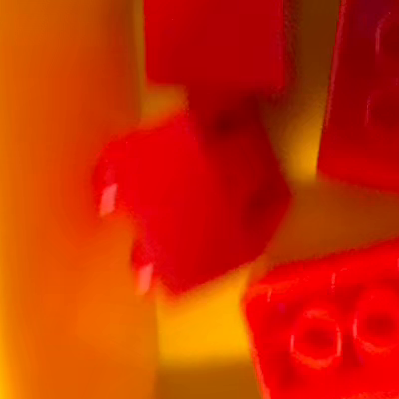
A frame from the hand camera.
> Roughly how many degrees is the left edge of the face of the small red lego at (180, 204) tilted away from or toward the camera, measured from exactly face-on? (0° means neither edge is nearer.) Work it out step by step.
Normal (right, down, forward): x=0.33, y=-0.04, z=-0.94
Result: toward the camera by 18 degrees
